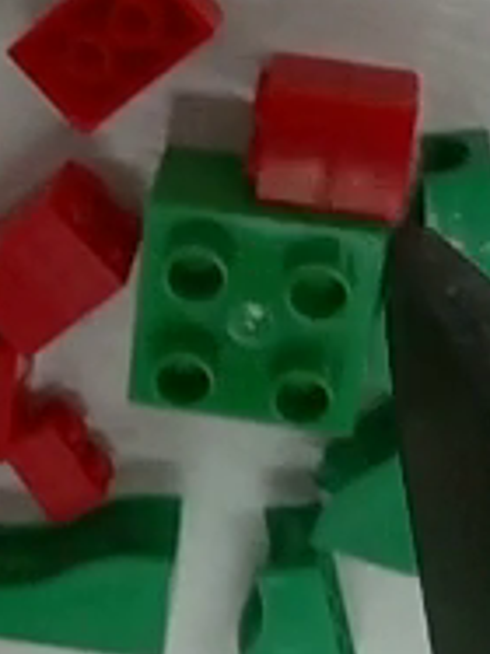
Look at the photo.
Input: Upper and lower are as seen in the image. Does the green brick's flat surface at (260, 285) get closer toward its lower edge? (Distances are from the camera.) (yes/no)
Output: No.
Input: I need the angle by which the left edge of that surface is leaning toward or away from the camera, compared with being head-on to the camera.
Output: 5° away.
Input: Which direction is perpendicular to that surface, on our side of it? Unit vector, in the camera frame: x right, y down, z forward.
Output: x=-0.09, y=0.49, z=-0.87
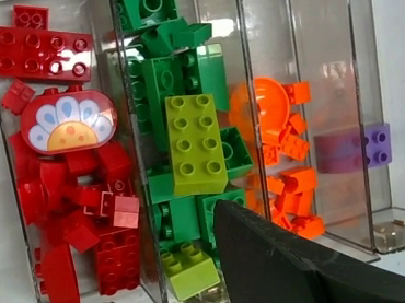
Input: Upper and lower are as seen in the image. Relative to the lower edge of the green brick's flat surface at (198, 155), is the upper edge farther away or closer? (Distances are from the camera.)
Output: Farther away.
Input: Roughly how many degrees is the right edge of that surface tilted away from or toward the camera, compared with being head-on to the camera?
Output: 7° away.
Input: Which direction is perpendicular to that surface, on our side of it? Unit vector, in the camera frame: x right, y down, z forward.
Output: x=0.11, y=-0.46, z=-0.88
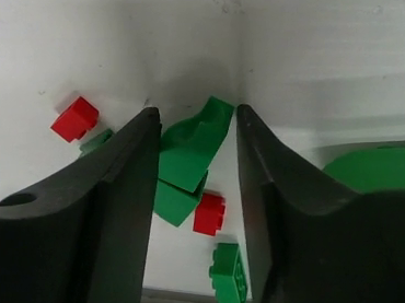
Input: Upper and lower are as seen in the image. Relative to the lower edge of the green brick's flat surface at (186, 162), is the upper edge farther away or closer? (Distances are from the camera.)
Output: Closer.
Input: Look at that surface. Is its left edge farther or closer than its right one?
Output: Farther.
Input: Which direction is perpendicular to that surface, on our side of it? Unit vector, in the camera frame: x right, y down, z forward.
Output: x=-0.16, y=0.64, z=-0.75
